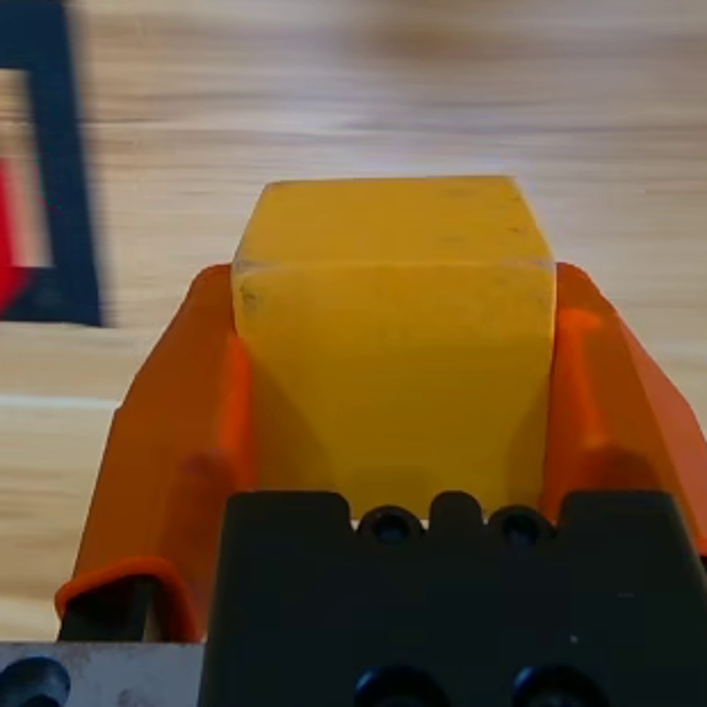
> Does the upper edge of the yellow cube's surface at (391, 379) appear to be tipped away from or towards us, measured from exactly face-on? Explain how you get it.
Normal (right, down, forward): x=-0.02, y=0.47, z=-0.88
Result: Towards
